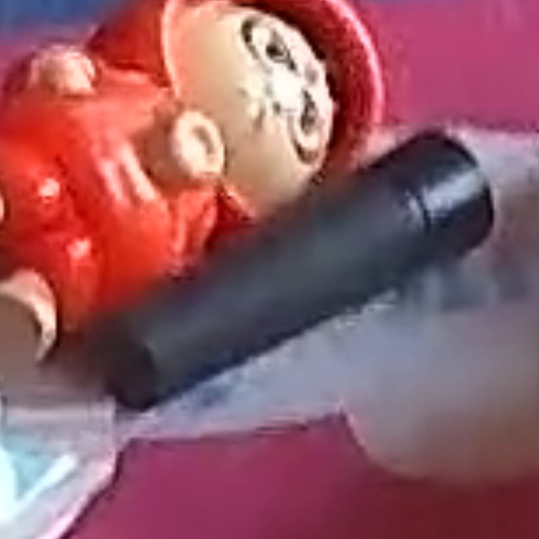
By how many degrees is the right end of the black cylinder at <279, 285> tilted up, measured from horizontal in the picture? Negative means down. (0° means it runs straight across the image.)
28
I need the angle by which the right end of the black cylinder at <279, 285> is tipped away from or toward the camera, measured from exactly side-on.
33 degrees away from the camera
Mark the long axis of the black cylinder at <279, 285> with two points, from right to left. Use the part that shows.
<492, 175> and <68, 399>
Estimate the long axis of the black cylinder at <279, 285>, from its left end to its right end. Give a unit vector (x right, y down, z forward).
(0.75, -0.38, 0.54)
